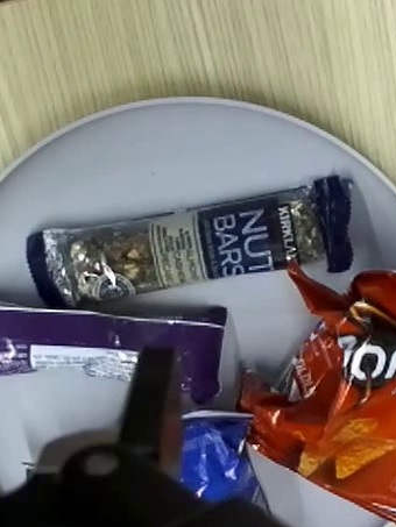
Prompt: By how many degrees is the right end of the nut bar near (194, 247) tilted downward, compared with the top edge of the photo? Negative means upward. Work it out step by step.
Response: Ends: right (354, 218); left (31, 278)
Result: -10

